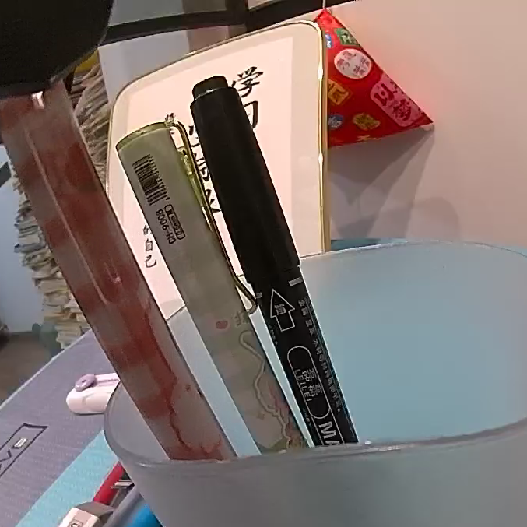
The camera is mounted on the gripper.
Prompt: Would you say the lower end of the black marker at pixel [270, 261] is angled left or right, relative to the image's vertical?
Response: Right.

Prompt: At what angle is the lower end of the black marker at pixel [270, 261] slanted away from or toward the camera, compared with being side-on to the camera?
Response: Toward by 4 degrees.

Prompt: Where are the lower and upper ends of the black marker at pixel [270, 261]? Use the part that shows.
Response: [338, 449] and [209, 78]

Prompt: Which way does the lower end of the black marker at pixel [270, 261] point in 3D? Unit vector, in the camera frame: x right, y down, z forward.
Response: [0.34, 0.94, -0.07]

